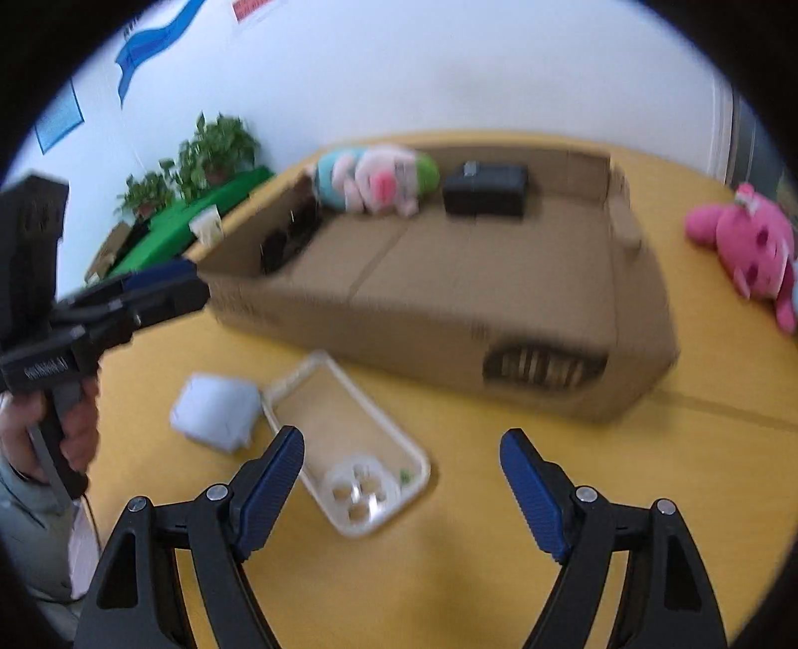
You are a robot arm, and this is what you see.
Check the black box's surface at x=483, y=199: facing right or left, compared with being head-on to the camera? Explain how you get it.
Normal (right, down, forward): [-0.41, 0.69, -0.60]
Result: Left
